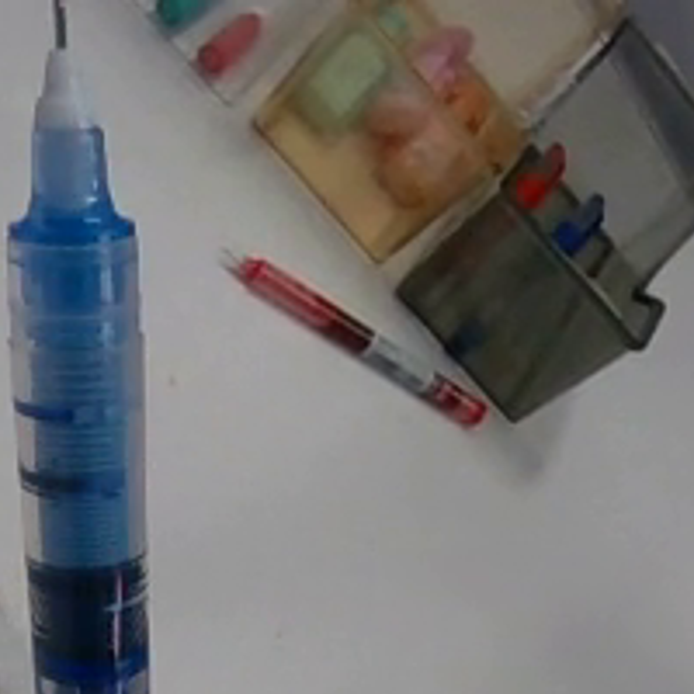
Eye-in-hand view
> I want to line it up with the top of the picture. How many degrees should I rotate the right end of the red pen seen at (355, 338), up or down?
turn it 33° up
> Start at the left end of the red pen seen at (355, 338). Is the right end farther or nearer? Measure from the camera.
farther
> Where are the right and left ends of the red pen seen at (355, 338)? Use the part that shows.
(481, 421) and (227, 254)
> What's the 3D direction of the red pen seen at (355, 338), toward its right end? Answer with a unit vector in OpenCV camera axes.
[0.78, 0.49, 0.40]
